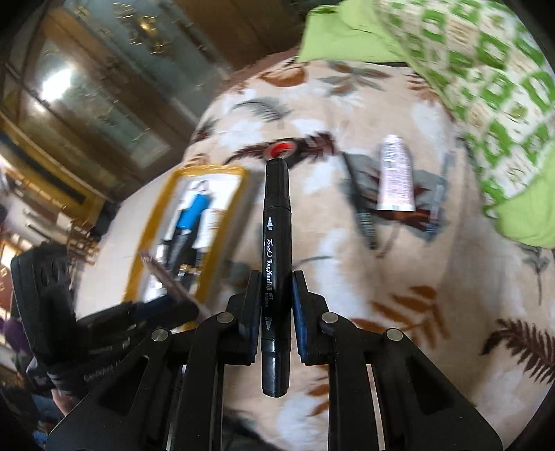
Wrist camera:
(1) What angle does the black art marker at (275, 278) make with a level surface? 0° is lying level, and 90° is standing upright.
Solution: 6°
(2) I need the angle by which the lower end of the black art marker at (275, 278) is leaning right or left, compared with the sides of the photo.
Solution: left by 1°
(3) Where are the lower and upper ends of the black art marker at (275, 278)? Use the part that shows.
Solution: (274, 397) and (276, 157)
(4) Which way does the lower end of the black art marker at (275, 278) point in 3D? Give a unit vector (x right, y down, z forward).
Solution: (-0.01, 0.95, -0.32)
